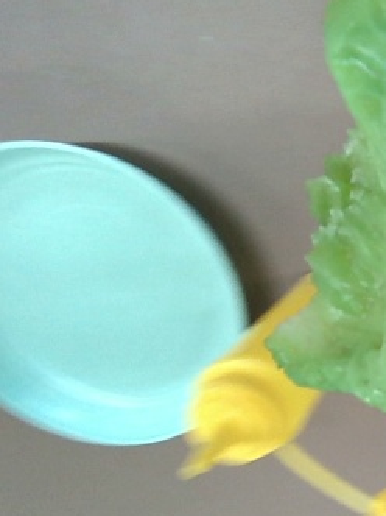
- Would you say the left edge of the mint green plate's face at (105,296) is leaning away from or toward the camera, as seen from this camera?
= away
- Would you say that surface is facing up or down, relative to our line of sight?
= down
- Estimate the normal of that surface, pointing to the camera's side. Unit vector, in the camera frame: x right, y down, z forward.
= [-0.46, 0.31, -0.83]
